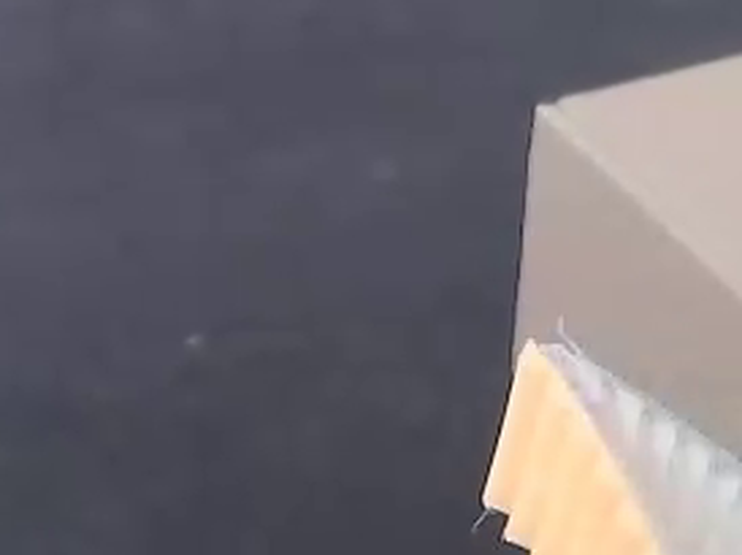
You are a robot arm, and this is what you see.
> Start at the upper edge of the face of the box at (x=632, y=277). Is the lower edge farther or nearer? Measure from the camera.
farther
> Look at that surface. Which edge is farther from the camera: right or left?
left
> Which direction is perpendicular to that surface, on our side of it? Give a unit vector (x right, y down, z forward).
x=-0.91, y=0.23, z=-0.35
